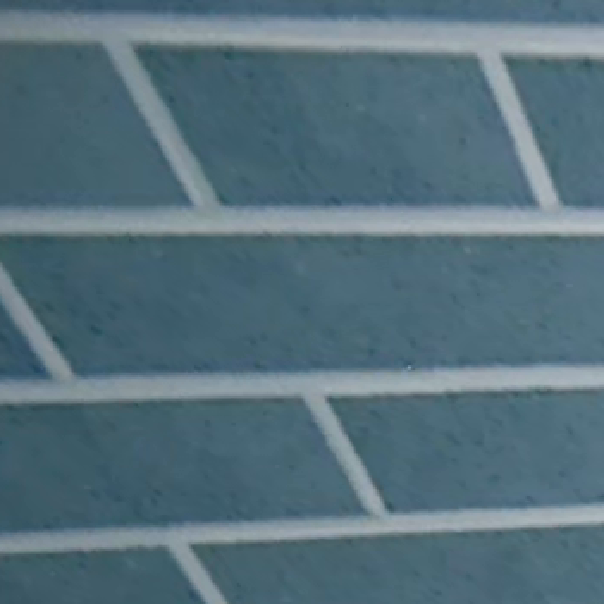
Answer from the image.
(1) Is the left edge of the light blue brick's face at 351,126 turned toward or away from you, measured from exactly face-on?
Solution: away
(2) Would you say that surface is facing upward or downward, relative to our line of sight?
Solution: down
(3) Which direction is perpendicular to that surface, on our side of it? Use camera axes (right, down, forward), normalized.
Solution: x=-0.36, y=0.30, z=-0.88
